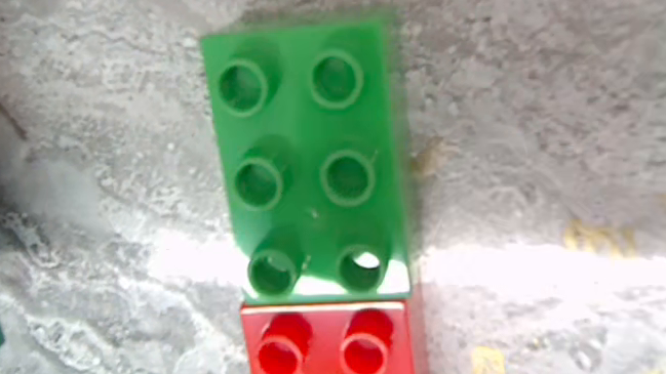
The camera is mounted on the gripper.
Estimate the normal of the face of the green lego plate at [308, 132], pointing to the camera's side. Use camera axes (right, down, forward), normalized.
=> [-0.21, 0.36, -0.91]
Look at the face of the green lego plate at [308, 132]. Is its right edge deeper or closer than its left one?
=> Closer.
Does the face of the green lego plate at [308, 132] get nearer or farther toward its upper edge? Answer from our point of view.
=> Nearer.
